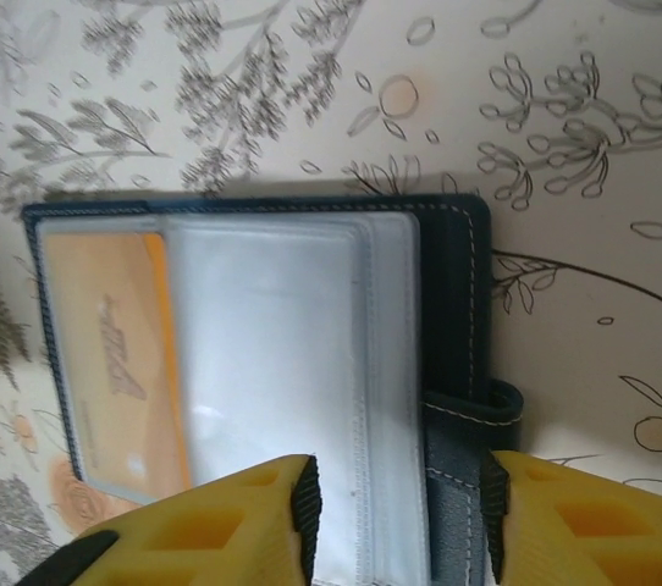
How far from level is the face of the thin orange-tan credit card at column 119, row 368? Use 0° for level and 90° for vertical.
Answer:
2 deg
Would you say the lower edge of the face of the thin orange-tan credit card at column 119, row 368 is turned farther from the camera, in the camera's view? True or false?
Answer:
True
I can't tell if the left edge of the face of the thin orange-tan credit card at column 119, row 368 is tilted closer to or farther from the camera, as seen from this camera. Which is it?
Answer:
Farther from the camera
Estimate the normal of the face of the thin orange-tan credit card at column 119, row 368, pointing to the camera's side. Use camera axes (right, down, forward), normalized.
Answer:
(-0.55, 0.19, -0.81)
